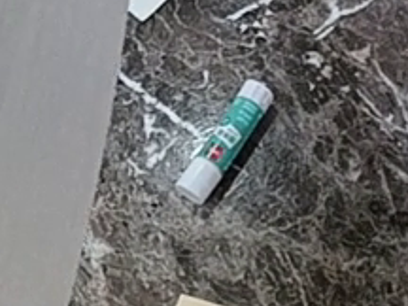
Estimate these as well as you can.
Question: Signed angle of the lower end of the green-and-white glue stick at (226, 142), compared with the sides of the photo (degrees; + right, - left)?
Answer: -34

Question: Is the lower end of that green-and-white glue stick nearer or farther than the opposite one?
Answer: Nearer.

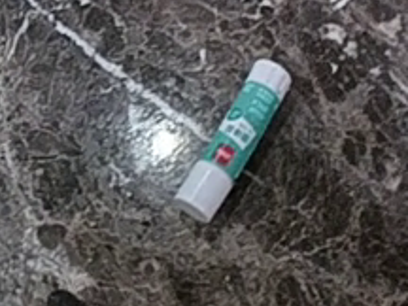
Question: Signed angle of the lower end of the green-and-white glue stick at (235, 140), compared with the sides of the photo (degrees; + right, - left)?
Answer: -31

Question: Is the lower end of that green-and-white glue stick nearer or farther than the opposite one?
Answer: Nearer.

